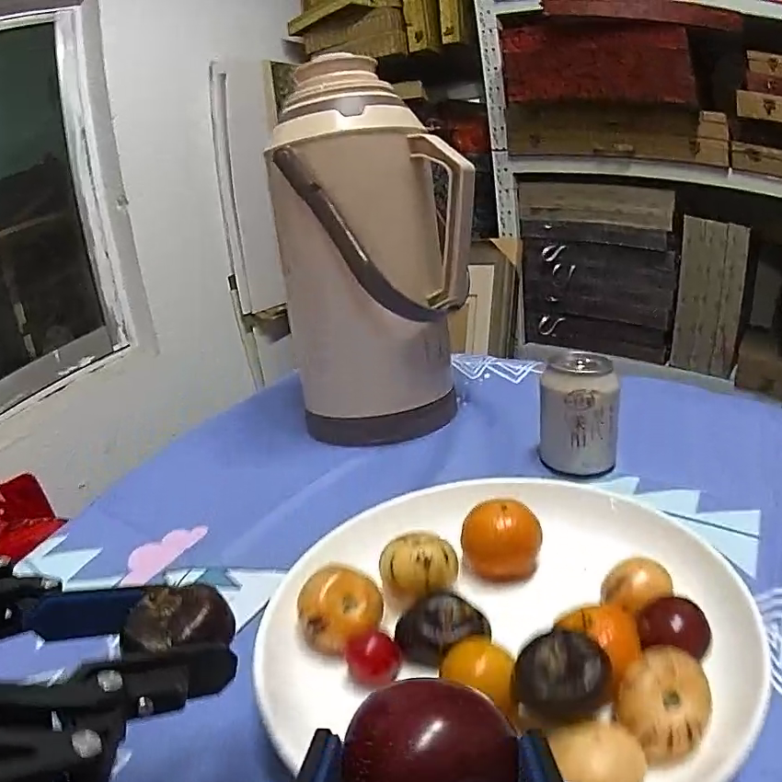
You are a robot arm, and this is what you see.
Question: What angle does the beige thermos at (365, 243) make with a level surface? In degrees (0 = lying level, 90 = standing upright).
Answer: 86°

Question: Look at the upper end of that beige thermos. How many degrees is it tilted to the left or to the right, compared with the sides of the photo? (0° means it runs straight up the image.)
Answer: Left by 3°

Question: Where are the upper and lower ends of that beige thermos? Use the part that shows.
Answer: (356, 48) and (378, 445)

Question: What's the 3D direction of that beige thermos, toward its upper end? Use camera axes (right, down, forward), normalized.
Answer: [-0.06, -0.95, -0.30]

